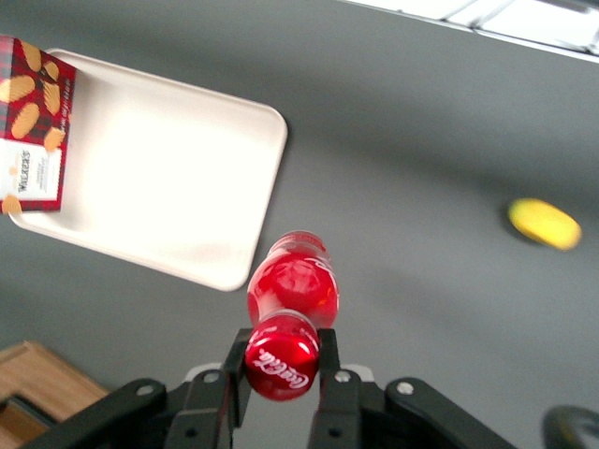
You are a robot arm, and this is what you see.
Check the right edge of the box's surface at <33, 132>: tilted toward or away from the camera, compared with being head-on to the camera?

Away

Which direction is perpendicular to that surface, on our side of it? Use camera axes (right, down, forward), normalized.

x=0.98, y=0.19, z=-0.04

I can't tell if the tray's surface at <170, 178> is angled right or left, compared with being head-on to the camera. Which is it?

Left

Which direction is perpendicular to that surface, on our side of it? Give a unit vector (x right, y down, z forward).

x=-0.07, y=0.07, z=-0.99

